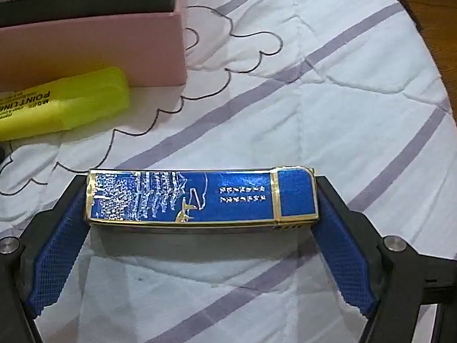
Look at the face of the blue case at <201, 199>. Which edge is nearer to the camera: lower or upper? lower
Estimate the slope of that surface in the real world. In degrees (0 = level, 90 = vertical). 1°
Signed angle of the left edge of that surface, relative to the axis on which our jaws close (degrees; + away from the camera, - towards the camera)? 3
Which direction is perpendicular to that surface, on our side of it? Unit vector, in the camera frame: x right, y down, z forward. x=0.03, y=-0.32, z=-0.95
